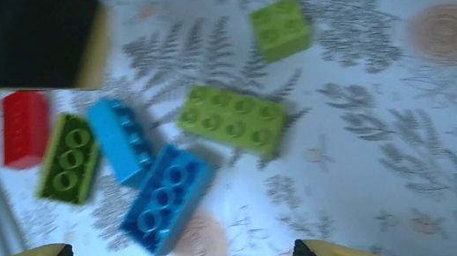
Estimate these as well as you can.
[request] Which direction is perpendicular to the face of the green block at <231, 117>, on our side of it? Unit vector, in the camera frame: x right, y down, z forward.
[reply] [-0.25, -0.31, -0.92]
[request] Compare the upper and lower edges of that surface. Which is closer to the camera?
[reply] Lower
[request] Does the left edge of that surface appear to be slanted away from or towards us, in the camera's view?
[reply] Away
